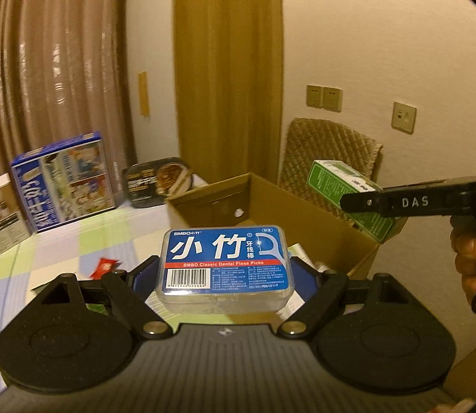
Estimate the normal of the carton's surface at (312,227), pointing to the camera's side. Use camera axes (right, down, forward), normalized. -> (-0.81, 0.32, -0.49)
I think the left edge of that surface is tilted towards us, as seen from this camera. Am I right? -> No
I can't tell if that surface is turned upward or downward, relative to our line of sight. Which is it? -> Down
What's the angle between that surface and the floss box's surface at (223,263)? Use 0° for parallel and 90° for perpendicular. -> 85 degrees
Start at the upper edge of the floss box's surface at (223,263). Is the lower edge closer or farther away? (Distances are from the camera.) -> Closer
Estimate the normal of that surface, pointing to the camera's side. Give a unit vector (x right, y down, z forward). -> (0.02, -0.72, -0.70)
